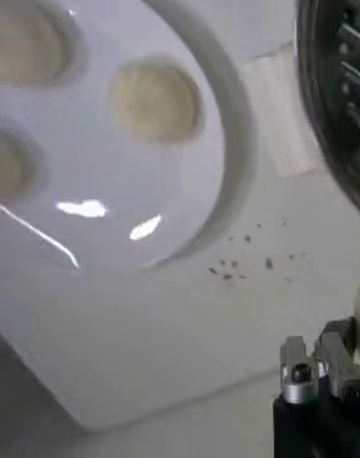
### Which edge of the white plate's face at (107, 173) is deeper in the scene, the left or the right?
left

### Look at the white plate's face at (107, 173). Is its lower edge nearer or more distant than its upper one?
more distant

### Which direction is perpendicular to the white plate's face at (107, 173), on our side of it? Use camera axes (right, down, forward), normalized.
(-0.37, 0.36, -0.85)

